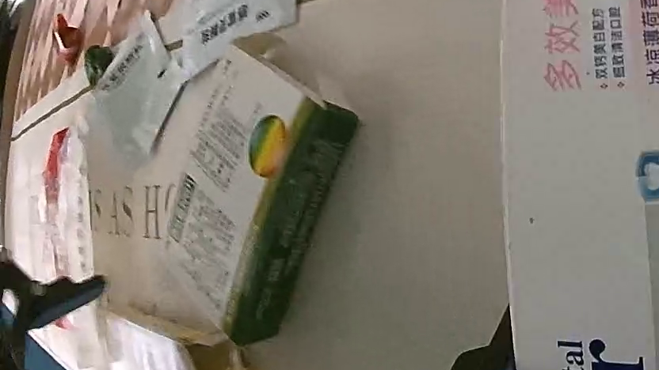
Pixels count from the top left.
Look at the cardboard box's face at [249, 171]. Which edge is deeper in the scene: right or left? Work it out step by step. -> Normal (right, down, forward): [-0.58, -0.05, -0.81]
Result: the left edge
